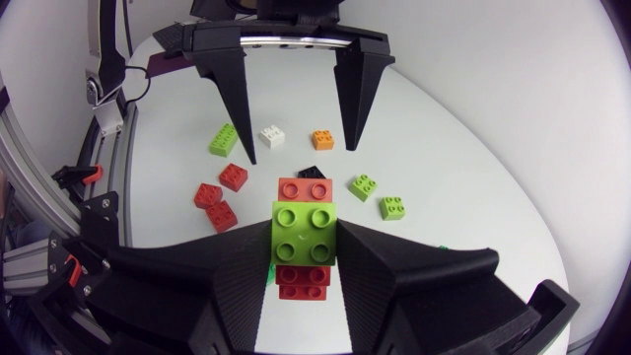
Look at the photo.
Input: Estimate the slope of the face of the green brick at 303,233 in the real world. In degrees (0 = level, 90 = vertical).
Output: 32°
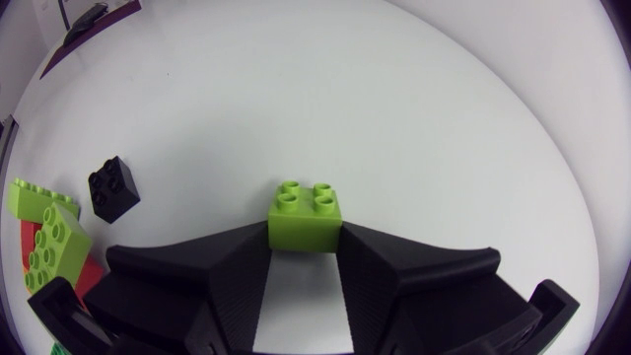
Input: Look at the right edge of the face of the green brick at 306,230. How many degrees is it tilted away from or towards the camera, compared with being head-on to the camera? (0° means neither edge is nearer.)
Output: 2° towards
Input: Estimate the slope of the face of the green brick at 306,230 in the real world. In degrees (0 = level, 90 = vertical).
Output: 46°
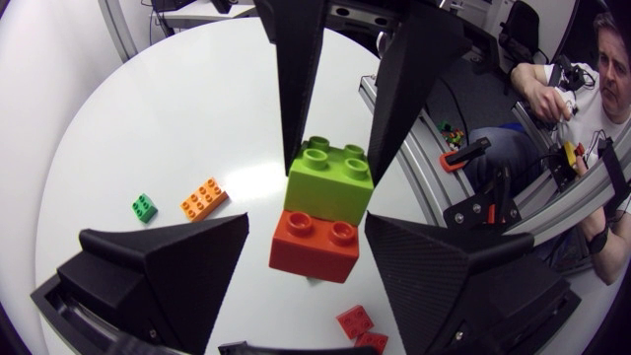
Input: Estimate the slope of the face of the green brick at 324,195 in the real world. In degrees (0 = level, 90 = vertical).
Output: 58°
